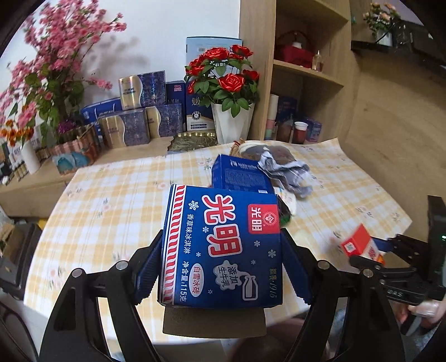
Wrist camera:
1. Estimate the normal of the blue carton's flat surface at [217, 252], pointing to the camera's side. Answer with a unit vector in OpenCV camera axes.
[0.12, -0.55, -0.83]
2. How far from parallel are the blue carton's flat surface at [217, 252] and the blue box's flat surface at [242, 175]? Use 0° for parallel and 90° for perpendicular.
10°
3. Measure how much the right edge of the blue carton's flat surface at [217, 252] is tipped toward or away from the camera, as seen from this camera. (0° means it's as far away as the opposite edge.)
5° away
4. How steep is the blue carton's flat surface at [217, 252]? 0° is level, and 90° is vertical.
20°
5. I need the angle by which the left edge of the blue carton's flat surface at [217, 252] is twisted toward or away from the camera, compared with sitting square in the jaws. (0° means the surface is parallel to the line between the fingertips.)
5° toward
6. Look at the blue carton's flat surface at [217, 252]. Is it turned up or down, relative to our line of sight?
Up
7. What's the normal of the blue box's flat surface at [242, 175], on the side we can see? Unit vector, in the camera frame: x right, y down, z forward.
[0.27, -0.59, -0.76]
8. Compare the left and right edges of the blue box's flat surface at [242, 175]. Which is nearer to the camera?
Left
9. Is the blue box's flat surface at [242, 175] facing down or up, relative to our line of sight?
Up
